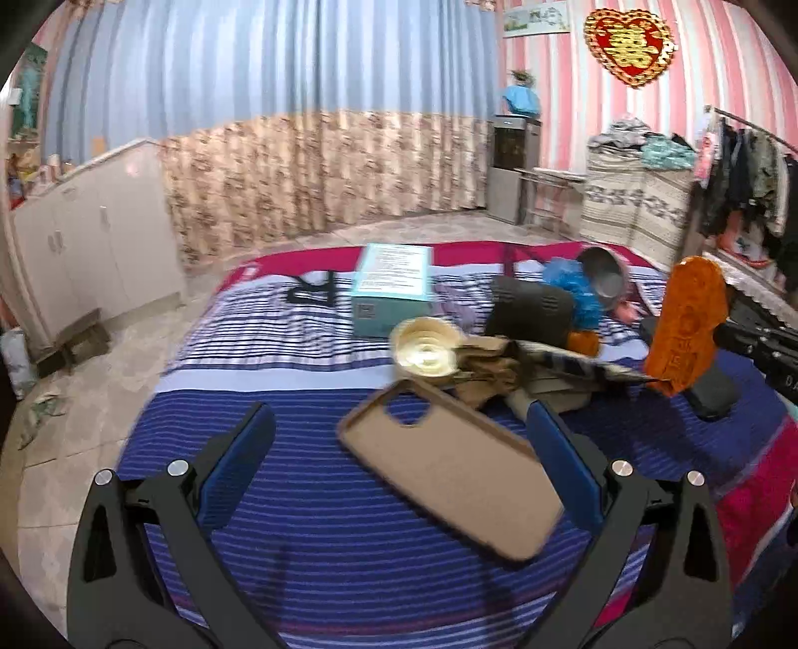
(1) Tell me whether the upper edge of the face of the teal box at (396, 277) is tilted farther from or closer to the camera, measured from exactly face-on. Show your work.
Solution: Normal (right, down, forward): [0.03, -0.75, -0.66]
Result: farther
